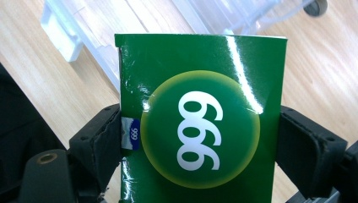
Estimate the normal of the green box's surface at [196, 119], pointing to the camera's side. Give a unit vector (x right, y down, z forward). x=-0.04, y=0.13, z=-0.99
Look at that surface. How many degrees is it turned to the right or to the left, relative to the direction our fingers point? 3 deg left
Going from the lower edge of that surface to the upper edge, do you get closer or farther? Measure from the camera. closer
